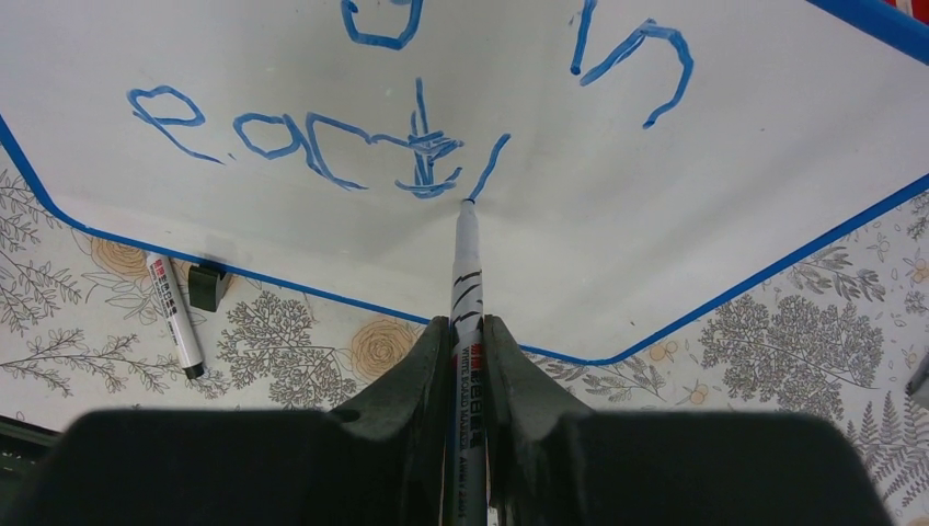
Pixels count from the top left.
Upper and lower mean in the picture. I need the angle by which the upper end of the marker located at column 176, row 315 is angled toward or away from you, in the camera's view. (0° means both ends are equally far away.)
Toward me by 8 deg

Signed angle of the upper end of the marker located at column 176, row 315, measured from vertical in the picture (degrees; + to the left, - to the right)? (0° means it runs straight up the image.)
19

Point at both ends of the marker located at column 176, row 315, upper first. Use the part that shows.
column 154, row 252 and column 197, row 377

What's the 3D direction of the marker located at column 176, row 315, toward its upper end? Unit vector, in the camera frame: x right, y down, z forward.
(-0.21, -0.96, -0.18)

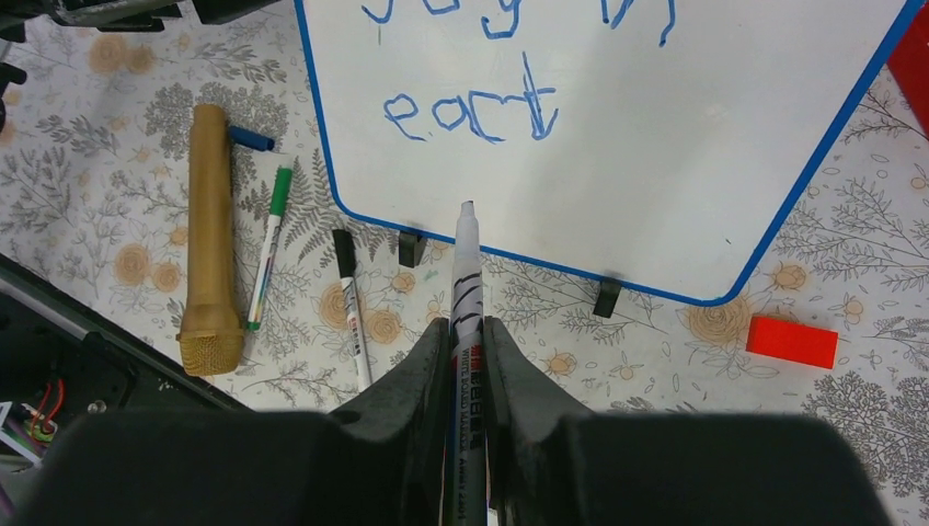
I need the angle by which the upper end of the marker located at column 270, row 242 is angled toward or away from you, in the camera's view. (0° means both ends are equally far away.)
Away from me by 3 deg

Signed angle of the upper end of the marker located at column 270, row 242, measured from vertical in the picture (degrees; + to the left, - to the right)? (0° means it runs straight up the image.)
-12

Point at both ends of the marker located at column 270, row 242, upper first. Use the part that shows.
column 288, row 155 and column 252, row 330

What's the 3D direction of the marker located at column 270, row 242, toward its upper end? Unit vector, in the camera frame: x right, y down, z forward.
(0.17, -0.98, 0.09)

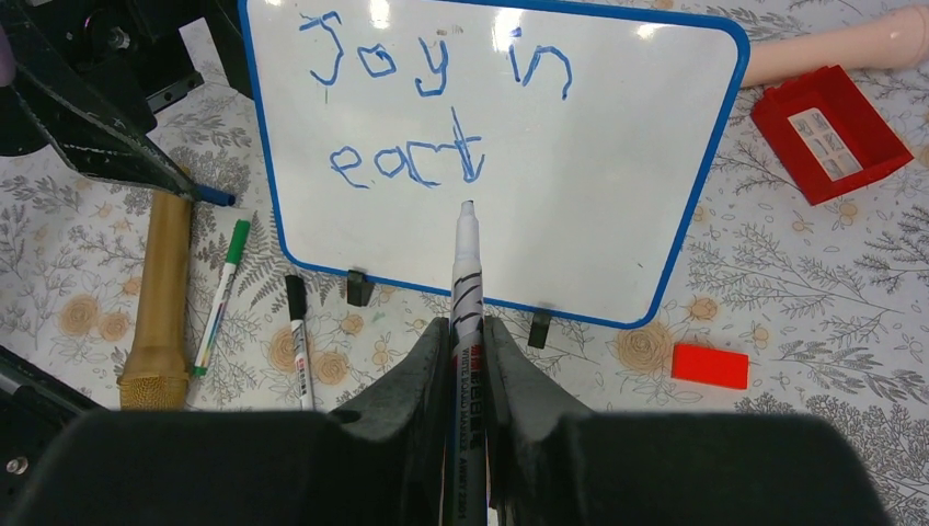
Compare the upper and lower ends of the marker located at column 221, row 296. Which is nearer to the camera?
The lower end

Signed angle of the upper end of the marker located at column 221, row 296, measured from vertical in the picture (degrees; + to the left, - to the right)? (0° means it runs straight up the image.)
-17

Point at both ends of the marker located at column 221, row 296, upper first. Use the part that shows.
column 244, row 220 and column 197, row 376

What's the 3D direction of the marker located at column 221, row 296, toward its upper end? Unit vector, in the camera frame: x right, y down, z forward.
(0.15, -0.94, 0.30)

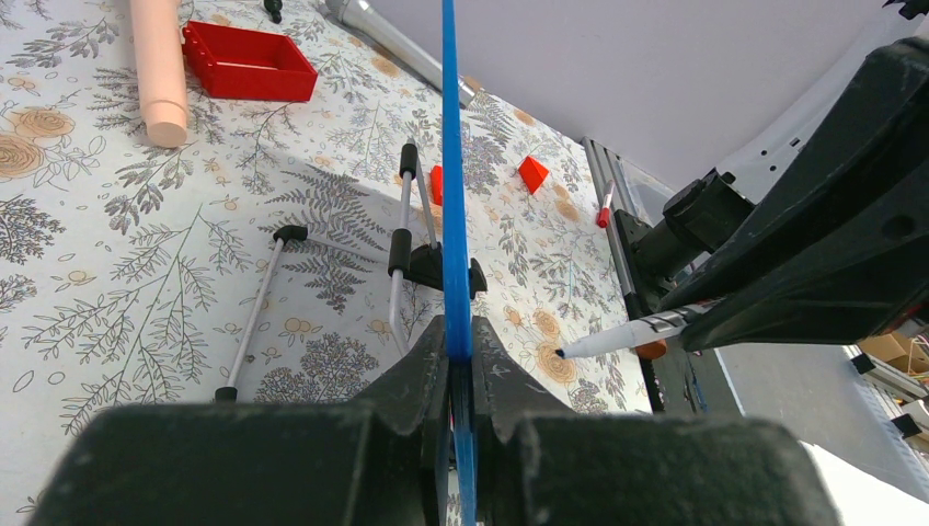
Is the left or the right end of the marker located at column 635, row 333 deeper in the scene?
The right end

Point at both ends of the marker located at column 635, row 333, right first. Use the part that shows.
column 721, row 305 and column 557, row 358

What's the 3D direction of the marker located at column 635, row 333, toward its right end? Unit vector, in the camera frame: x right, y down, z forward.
(0.95, -0.25, 0.17)

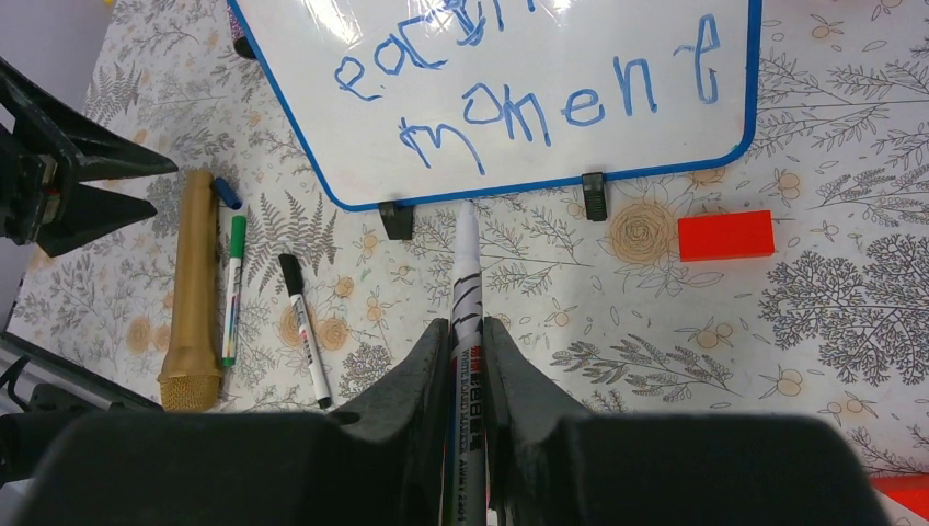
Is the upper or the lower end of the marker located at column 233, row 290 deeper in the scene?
The upper end

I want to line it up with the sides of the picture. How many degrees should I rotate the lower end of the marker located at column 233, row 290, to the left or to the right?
Turn it to the right by 5 deg

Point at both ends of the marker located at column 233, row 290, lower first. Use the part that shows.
column 227, row 366 and column 239, row 216

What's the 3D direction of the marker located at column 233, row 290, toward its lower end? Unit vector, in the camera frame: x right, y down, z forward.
(0.02, 0.98, -0.22)

